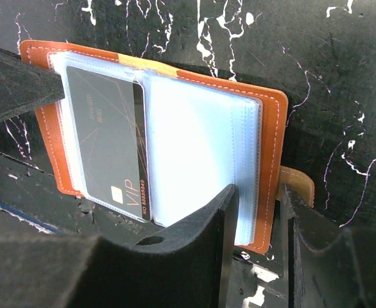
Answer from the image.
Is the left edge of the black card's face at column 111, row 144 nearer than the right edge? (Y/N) N
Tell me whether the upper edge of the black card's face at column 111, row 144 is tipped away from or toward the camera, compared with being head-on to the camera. toward
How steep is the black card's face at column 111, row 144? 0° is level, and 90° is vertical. 1°
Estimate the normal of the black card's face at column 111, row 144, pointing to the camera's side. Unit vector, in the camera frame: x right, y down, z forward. (-0.55, 0.40, -0.73)
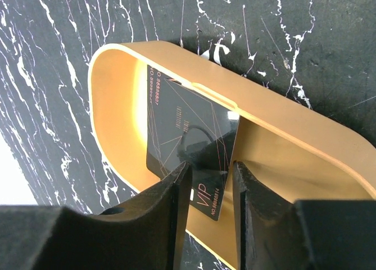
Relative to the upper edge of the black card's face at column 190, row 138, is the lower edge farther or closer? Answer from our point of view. farther
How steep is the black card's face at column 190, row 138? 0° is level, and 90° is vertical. 1°
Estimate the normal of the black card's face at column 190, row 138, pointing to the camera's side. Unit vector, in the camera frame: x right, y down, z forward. (-0.66, 0.36, -0.67)
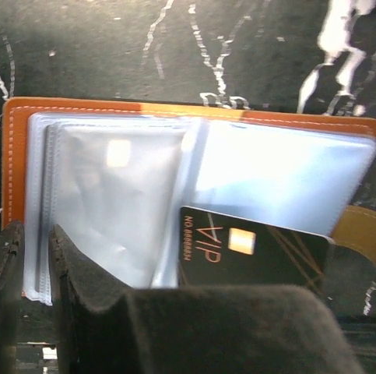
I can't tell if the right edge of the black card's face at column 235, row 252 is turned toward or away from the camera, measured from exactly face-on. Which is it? toward
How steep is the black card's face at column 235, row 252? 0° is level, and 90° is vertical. 44°
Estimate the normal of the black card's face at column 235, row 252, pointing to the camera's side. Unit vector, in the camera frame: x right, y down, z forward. (-0.37, 0.32, -0.87)
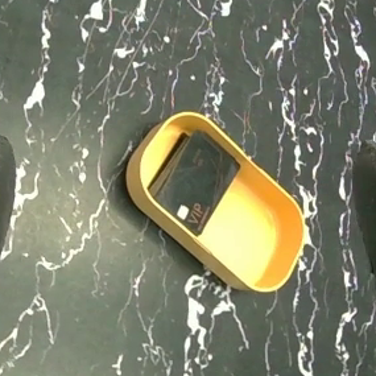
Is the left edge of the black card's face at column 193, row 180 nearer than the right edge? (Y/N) Y
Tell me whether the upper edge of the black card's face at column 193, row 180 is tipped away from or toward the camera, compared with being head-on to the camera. away
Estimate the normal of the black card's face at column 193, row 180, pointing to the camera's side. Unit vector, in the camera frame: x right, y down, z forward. (0.49, -0.12, -0.87)
